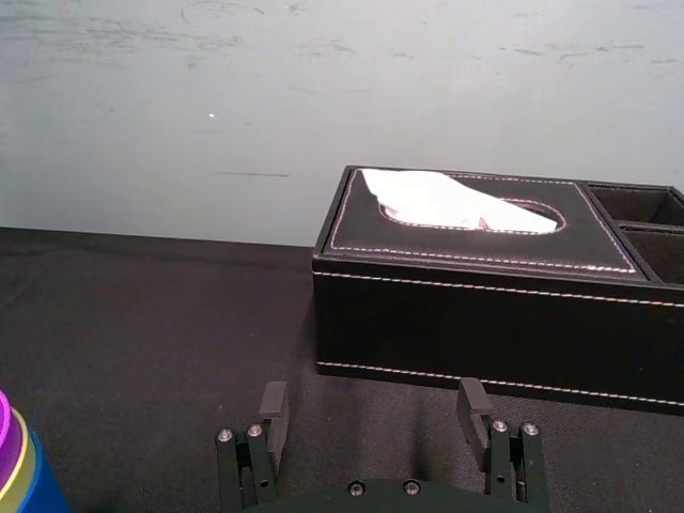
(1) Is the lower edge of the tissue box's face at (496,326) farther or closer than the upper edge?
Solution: farther
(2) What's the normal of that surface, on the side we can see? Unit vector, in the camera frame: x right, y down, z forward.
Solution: (-0.16, 0.57, -0.81)
